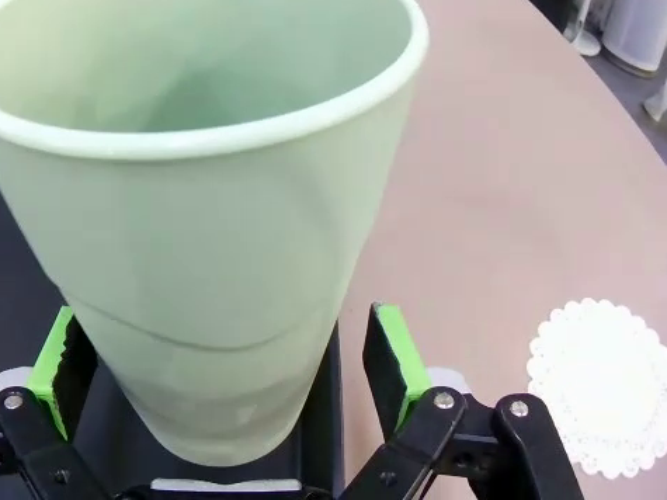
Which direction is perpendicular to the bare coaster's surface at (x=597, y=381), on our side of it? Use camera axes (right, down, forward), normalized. x=0.12, y=-0.64, z=-0.76
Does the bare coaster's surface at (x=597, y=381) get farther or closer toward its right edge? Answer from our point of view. Farther
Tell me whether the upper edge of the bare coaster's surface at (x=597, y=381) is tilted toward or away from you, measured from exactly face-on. Away
